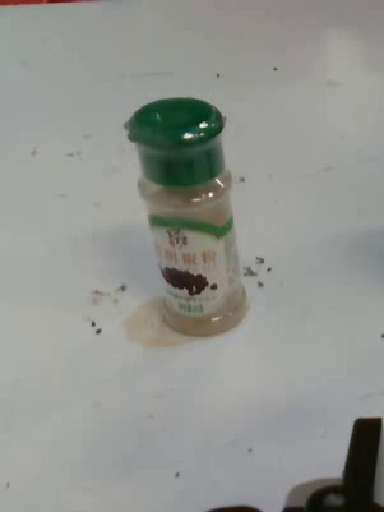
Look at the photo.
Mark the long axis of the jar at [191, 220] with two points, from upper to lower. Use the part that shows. [169, 99] and [212, 334]
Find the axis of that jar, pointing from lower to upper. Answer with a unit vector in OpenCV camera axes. (-0.14, -0.81, -0.56)
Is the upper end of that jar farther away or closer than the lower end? Closer.
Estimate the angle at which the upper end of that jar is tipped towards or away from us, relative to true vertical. Away by 1°.
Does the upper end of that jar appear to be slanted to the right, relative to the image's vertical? No.
